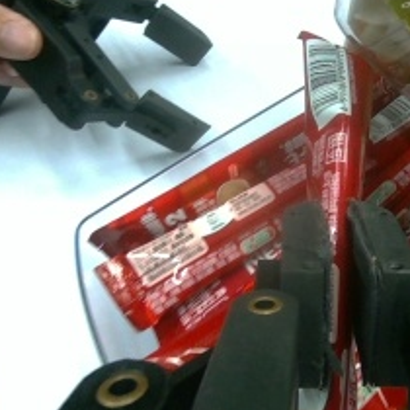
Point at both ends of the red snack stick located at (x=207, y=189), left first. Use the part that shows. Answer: (x=96, y=250) and (x=310, y=132)
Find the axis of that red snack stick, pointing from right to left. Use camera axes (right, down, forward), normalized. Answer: (-0.87, 0.50, -0.04)
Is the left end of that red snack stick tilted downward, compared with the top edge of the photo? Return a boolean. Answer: true
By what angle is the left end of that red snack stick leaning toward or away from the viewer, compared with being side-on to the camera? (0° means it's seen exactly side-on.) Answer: 4 degrees toward the viewer
